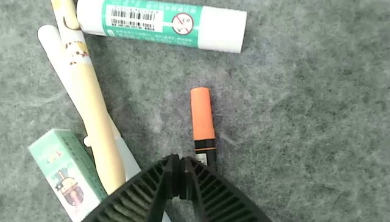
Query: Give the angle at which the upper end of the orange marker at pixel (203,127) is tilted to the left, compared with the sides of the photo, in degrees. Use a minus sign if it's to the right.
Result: 6
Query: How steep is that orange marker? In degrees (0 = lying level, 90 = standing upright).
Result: 11°
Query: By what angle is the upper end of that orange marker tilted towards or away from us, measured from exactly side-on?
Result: 6° towards us
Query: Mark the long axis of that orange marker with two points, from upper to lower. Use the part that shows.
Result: (199,87) and (207,168)
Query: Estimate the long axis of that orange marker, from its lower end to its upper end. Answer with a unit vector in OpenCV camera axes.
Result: [-0.10, -0.99, -0.03]
